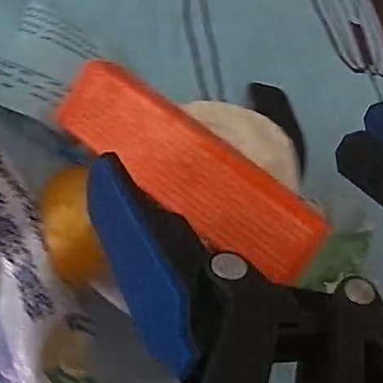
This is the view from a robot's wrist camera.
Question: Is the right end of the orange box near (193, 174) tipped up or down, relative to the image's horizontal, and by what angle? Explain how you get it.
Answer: Ends: right (308, 266); left (72, 83)
Result: 38 degrees down

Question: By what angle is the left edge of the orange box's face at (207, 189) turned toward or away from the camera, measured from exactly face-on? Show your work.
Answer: Normal (right, down, forward): [-0.13, 0.04, -0.99]
Result: 6 degrees away from the camera

